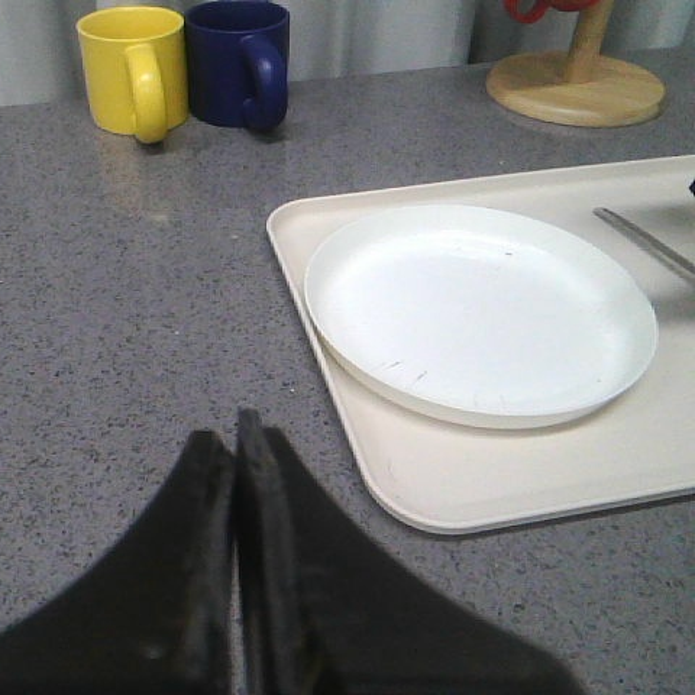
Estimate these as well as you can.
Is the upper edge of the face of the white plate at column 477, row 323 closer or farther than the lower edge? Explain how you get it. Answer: Normal (right, down, forward): (0.07, -0.74, -0.67)
Result: farther
